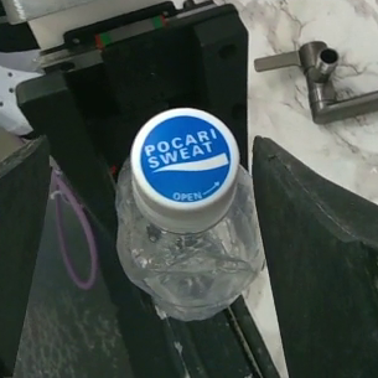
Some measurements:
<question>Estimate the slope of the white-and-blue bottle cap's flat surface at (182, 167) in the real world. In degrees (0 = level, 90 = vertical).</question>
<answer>36 deg</answer>
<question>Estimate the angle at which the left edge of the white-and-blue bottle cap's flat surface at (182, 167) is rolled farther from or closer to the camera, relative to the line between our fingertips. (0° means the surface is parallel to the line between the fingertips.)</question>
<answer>closer to the camera by 1 deg</answer>
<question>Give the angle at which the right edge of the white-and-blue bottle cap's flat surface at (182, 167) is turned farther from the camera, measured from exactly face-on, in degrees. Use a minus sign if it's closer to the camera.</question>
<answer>2</answer>
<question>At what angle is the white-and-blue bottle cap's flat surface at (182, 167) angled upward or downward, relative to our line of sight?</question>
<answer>upward by 15 deg</answer>
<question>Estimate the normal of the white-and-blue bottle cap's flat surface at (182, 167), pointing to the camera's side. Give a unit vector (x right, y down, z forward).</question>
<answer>x=0.05, y=-0.21, z=-0.98</answer>
